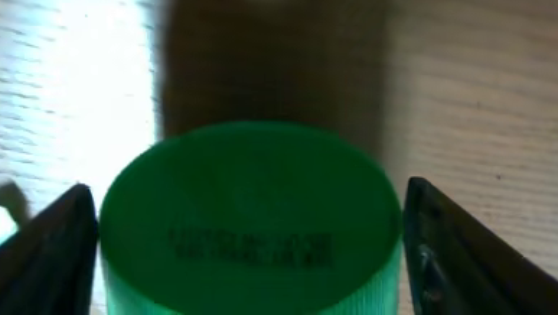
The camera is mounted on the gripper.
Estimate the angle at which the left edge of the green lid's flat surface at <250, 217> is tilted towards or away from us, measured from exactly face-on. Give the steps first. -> Normal (right, down, forward): [0.04, -0.68, -0.73]
Result: 0°
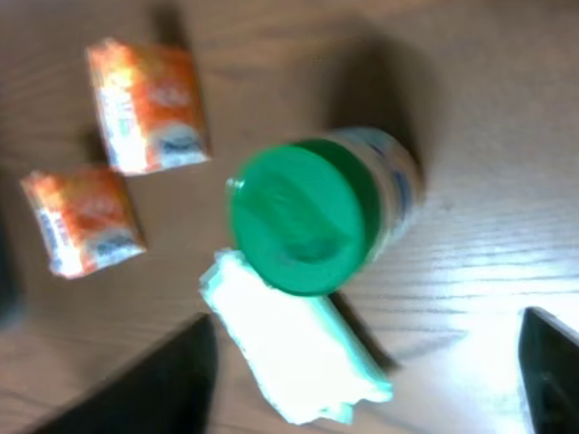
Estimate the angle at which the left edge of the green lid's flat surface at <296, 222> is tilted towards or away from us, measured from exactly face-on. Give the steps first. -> Normal (right, down, forward): [-0.51, 0.26, -0.82]
Result: Away from us by 31°
